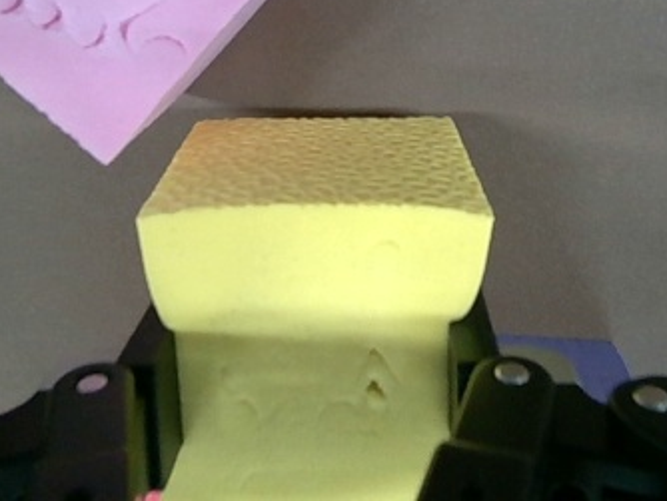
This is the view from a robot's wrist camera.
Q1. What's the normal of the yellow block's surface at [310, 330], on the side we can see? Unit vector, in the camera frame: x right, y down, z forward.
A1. [-0.03, 0.41, -0.91]

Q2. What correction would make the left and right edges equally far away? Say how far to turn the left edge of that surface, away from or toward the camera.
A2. Turn it 4 degrees toward the camera

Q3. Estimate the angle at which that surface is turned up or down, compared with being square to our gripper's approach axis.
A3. 1 degree down

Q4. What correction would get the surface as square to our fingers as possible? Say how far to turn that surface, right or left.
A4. 0 degrees

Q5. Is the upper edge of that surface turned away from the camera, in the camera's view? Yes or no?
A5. No

